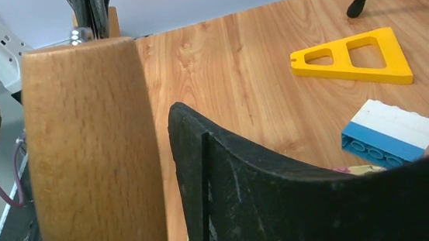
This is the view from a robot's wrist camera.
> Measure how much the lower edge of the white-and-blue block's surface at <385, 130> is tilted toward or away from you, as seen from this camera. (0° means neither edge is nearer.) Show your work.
Normal (right, down, forward): x=-0.21, y=-0.63, z=-0.75
Result: 39 degrees toward
